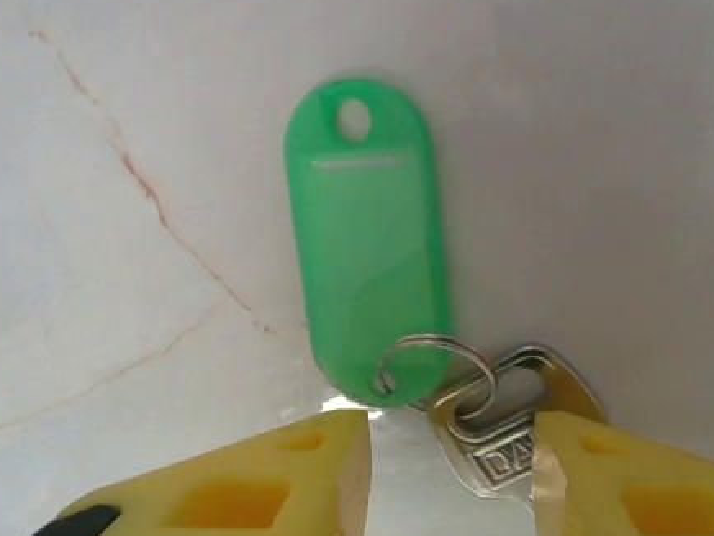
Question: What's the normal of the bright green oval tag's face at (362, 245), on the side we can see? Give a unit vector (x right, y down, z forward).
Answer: (-0.38, 0.33, -0.86)

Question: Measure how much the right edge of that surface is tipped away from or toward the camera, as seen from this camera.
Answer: 23° toward the camera

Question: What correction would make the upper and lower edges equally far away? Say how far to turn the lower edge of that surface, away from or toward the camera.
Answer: Turn it 19° toward the camera

